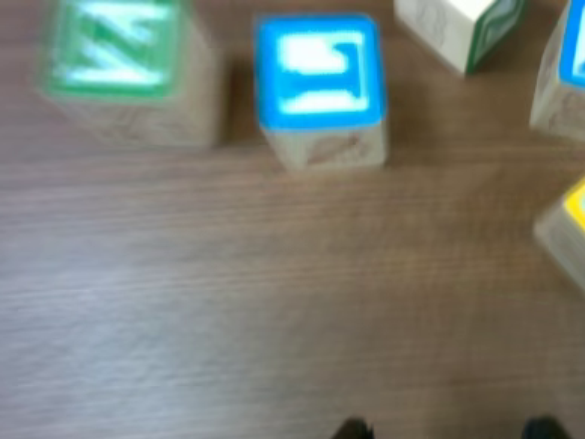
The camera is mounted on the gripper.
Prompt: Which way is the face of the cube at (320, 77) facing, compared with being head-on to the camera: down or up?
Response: Up

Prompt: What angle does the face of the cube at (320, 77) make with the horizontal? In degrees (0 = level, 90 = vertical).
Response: 2 degrees

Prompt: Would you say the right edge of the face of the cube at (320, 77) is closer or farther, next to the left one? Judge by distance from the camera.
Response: Closer

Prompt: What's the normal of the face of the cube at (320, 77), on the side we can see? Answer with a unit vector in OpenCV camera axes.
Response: [-0.24, -0.24, -0.94]

